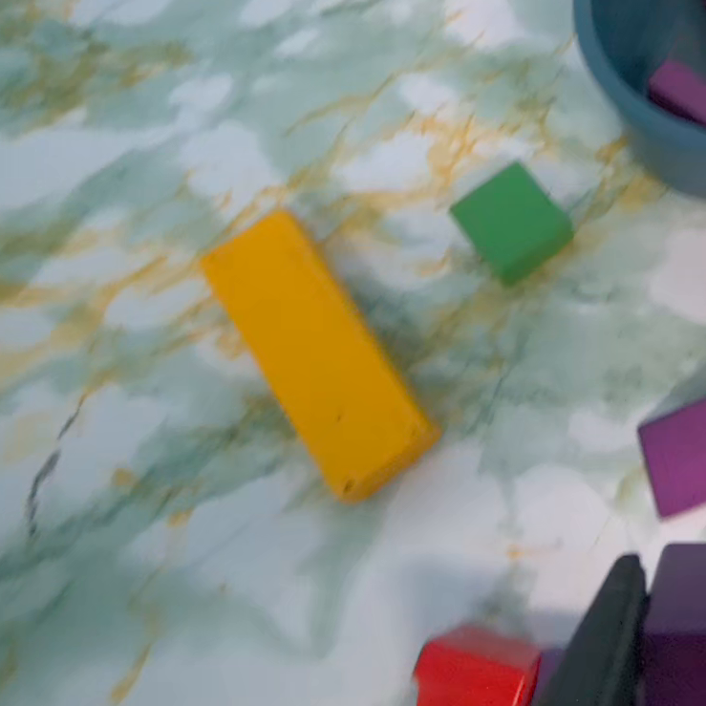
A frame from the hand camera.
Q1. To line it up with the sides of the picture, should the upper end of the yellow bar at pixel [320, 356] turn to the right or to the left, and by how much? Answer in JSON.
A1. {"turn": "right", "degrees": 30}

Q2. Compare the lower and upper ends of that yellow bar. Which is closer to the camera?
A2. Lower

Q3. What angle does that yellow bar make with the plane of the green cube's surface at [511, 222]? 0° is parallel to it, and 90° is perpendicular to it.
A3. 1 degree

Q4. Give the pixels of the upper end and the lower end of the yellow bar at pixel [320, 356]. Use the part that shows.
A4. [243, 225] and [392, 480]

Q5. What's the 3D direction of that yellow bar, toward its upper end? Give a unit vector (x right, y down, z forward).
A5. [-0.46, -0.79, 0.40]

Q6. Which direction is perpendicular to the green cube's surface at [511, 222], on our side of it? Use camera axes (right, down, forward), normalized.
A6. [-0.40, -0.21, -0.89]

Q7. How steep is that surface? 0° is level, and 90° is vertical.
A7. 2 degrees

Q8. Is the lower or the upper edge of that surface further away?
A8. Upper

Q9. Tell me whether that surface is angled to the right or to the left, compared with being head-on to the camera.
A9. Left

